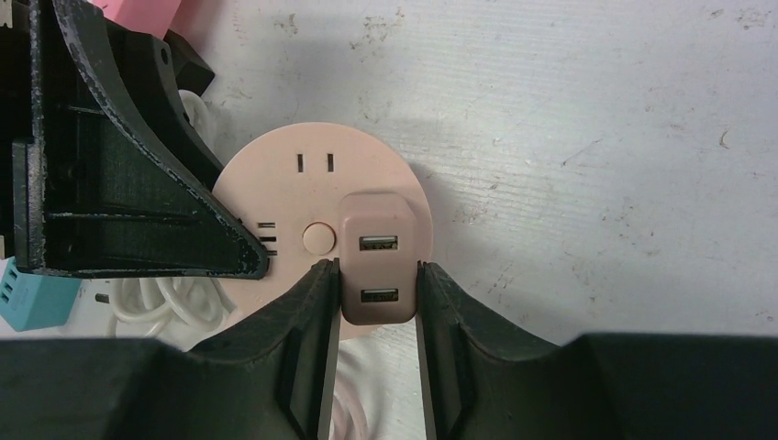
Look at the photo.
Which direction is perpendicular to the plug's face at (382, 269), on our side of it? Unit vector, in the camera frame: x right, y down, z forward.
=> [0.03, 0.16, -0.99]
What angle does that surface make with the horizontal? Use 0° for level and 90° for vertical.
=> 27°.
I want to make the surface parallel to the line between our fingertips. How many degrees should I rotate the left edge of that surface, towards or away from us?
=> Turn it away from us by 1°.
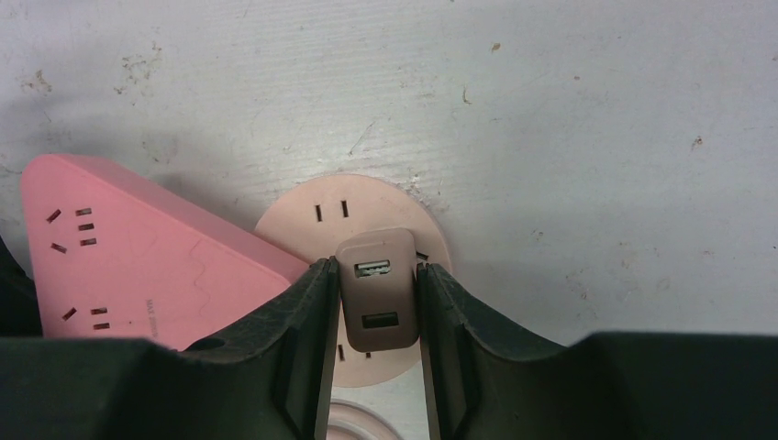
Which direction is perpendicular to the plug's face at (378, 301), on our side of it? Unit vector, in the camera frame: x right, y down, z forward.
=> [-0.08, 0.10, -0.99]
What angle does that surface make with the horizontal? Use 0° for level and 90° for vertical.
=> 6°.
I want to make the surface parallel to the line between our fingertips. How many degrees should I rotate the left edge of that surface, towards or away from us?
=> Turn it towards us by 5°.
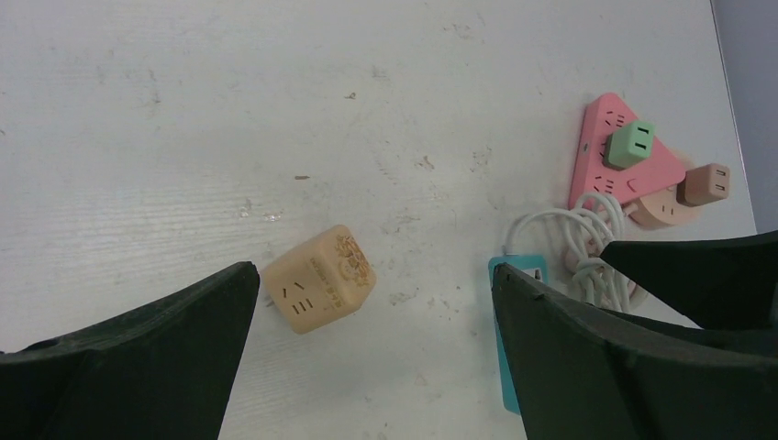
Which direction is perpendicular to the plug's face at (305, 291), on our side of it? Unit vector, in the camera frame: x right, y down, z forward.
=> [-0.24, 0.23, -0.94]
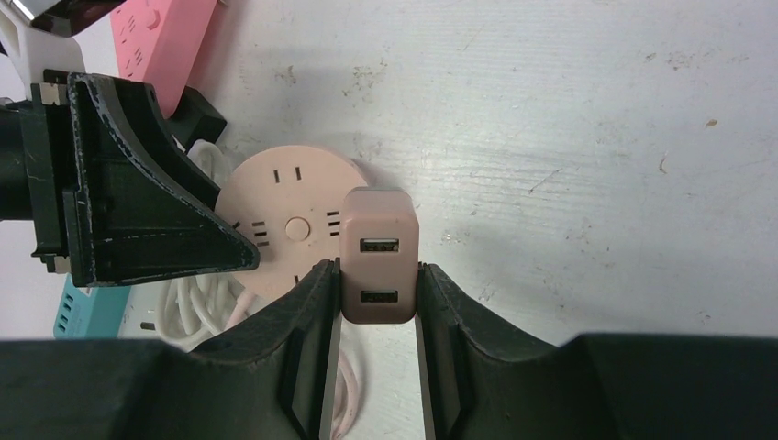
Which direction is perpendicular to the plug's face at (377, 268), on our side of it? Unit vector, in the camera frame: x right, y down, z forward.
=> [0.06, 0.30, -0.95]
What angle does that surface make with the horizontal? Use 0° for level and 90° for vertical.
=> 33°.
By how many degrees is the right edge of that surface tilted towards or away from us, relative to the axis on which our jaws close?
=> Away by 3°.
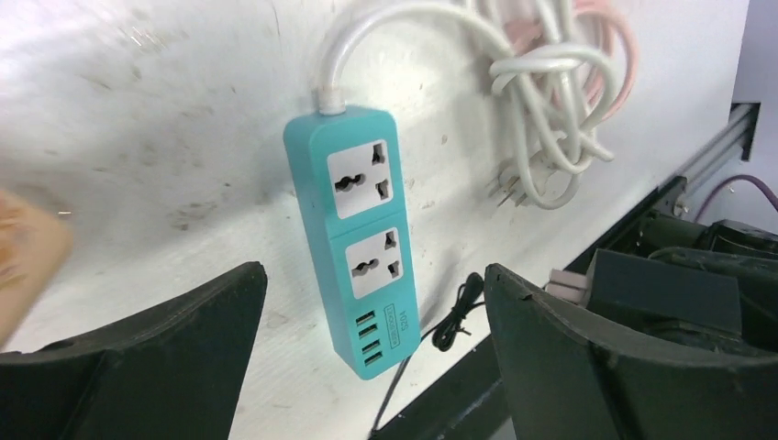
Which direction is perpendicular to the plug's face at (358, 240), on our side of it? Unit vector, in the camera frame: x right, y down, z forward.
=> [0.56, 0.28, -0.78]
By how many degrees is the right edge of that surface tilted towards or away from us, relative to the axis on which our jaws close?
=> Away by 34°.
